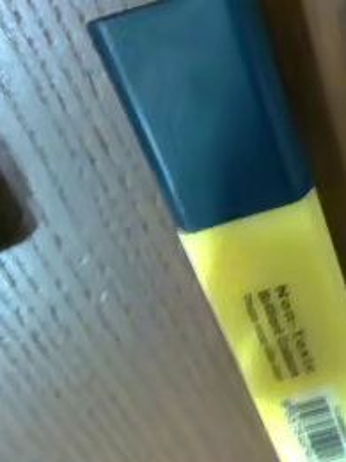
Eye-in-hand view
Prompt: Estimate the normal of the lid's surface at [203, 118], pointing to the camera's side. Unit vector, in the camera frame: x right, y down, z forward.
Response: (-0.12, 0.35, -0.93)

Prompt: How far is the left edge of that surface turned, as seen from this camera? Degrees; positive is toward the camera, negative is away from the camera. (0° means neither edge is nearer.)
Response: -5

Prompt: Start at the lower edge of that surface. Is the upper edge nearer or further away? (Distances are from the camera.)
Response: nearer

